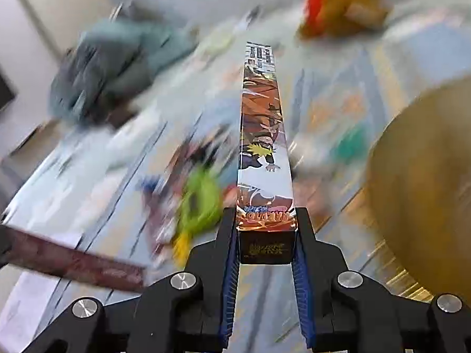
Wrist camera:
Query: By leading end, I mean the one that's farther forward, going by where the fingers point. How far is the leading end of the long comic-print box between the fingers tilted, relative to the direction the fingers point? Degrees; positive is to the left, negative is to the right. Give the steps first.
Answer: Ends: upper (258, 41); lower (266, 265)
Axis, lower to upper (right, down, forward): [0.04, -0.68, 0.73]
Fingers: [0.07, -0.38, 0.92]
Result: 1
